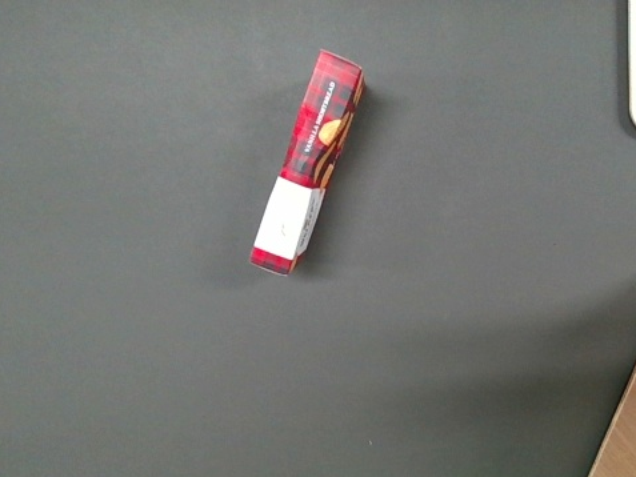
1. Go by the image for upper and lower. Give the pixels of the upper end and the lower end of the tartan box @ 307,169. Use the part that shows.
346,59 and 271,271
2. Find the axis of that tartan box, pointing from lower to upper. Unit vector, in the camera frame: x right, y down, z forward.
[0.35, -0.93, -0.12]
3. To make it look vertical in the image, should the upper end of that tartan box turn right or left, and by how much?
turn it 19 deg left
